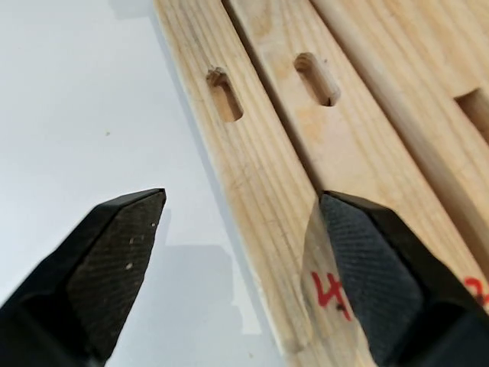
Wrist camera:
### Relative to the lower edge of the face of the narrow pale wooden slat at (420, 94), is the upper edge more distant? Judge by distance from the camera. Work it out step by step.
Normal (right, down, forward): [-0.09, -0.26, -0.96]
Result: Yes

